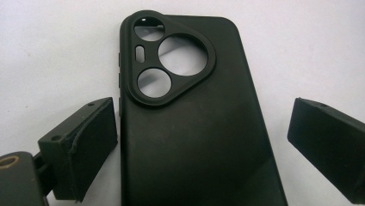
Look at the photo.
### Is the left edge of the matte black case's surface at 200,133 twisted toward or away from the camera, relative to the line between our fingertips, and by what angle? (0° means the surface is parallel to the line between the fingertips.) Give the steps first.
Normal (right, down, forward): [0.14, -0.34, -0.93]
Line between the fingertips: [1.00, 0.00, 0.00]
Result: toward the camera by 8 deg

